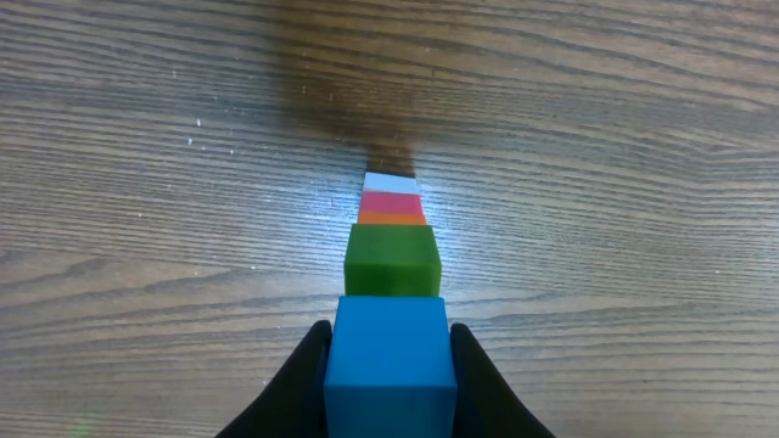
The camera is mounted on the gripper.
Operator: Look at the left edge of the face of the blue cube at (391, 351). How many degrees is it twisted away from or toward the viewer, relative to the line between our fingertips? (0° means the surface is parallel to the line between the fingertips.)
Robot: 0 deg
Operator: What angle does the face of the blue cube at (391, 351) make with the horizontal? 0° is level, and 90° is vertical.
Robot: 79 deg
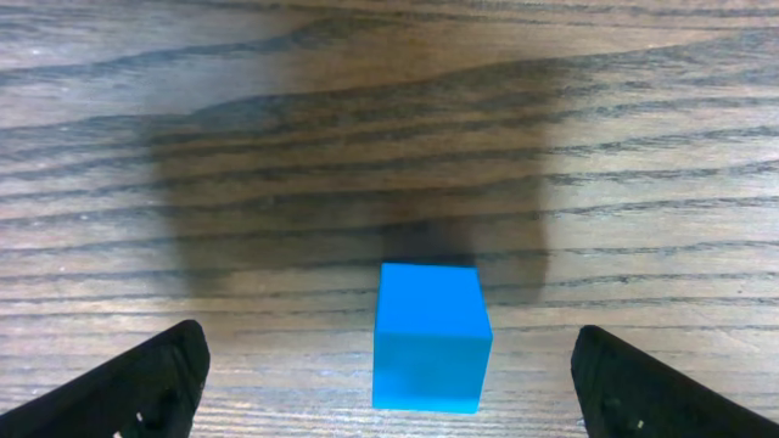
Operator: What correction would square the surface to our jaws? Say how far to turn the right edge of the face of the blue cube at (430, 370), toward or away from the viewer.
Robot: 0 deg
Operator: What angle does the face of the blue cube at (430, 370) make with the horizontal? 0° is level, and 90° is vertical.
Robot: 3 deg
